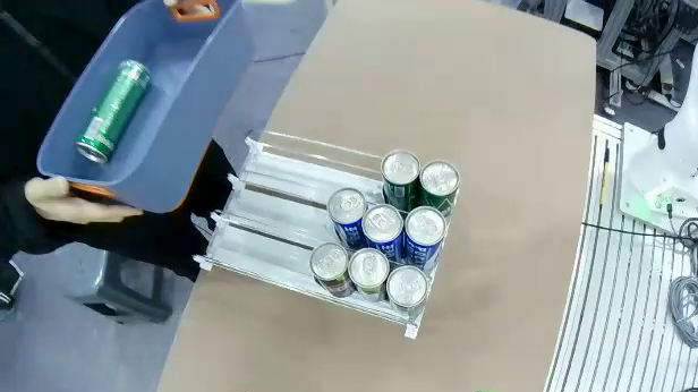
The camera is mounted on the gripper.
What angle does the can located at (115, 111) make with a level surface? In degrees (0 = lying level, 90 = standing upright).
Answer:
2 degrees
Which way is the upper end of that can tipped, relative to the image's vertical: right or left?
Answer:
Right
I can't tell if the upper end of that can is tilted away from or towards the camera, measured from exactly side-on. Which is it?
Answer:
Away
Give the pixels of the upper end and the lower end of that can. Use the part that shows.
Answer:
(143, 64) and (91, 160)
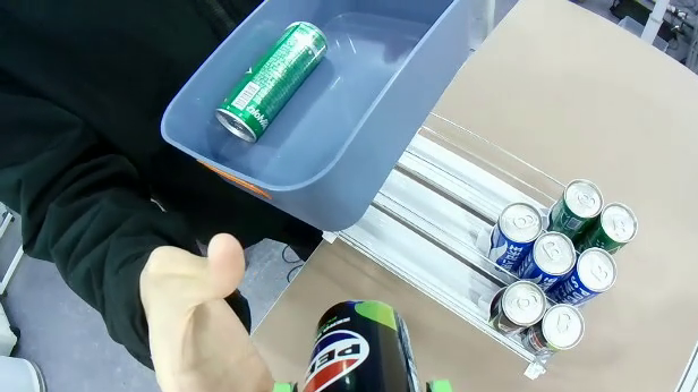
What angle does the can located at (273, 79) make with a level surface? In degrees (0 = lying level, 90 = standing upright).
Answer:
0 degrees
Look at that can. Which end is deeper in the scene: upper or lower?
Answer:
Upper
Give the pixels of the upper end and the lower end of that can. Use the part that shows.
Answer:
(318, 29) and (230, 132)
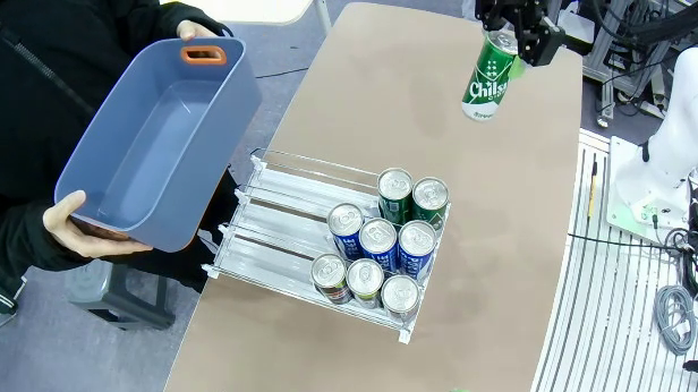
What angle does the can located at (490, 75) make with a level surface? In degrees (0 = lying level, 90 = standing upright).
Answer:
74 degrees
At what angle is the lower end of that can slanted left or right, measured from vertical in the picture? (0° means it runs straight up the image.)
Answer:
Left by 20 degrees
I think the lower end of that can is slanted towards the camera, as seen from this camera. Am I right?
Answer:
No
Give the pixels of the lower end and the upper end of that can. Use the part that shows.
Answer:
(474, 119) and (505, 32)
